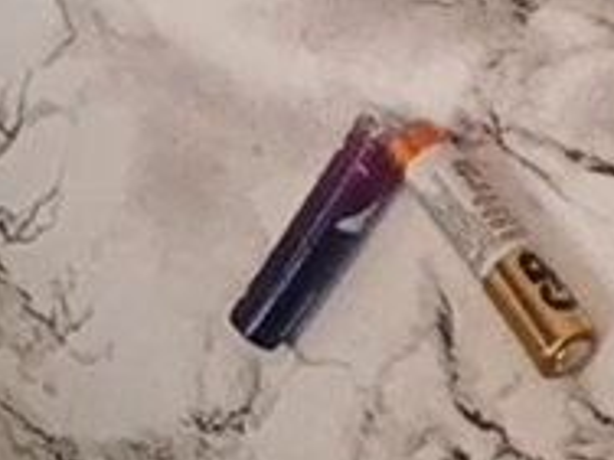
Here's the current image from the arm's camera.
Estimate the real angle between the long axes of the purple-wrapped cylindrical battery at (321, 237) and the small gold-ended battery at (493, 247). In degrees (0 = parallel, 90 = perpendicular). 84°
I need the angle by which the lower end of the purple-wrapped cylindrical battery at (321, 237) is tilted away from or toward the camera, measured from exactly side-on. 19° away
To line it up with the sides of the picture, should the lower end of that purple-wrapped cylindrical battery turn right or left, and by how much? turn it 33° right
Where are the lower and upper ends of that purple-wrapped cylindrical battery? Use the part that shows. (252, 342) and (389, 131)
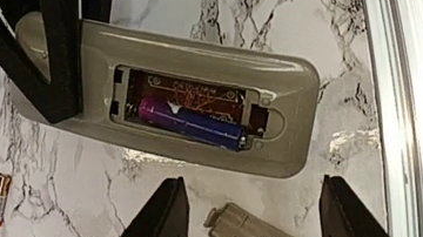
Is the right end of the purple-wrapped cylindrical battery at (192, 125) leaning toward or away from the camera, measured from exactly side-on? toward
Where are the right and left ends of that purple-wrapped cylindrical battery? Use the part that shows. (245, 141) and (139, 107)
